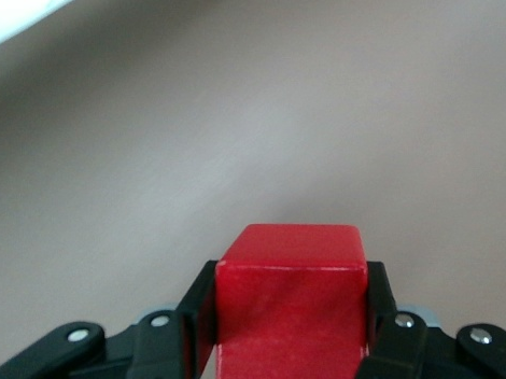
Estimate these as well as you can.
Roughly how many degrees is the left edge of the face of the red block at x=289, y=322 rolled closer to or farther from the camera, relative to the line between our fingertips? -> farther from the camera by 2 degrees
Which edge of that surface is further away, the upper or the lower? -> the lower edge
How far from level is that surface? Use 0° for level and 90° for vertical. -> 16 degrees
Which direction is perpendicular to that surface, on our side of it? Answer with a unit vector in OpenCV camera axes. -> (-0.19, 0.18, -0.96)
